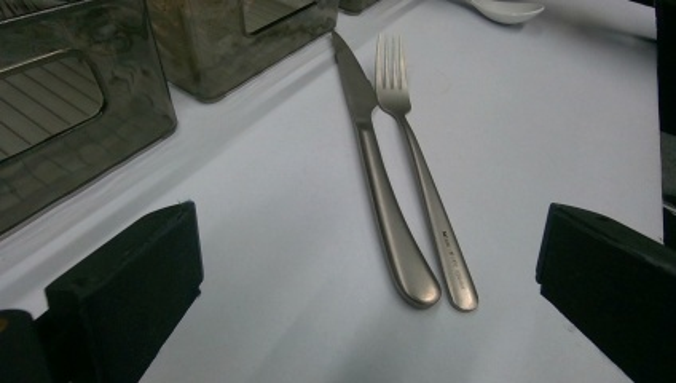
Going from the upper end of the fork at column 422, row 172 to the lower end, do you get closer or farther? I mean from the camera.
closer
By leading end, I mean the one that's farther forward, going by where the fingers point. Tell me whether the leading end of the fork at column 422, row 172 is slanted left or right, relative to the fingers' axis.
left
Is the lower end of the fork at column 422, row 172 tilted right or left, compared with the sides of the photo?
right
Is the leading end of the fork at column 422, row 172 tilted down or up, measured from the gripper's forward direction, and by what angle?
35° up
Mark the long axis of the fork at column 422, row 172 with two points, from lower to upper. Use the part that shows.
column 470, row 310 and column 374, row 38
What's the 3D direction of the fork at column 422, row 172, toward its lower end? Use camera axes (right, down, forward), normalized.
x=0.12, y=0.79, z=-0.61
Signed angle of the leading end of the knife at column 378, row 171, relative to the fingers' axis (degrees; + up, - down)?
33
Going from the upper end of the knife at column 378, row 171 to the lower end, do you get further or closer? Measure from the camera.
closer
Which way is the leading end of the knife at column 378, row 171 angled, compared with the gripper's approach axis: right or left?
left
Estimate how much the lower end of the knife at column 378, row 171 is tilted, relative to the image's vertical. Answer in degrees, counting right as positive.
15
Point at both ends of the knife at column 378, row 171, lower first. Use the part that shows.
column 415, row 310 and column 339, row 30
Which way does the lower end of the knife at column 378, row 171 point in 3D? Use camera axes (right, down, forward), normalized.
x=0.13, y=0.77, z=-0.62
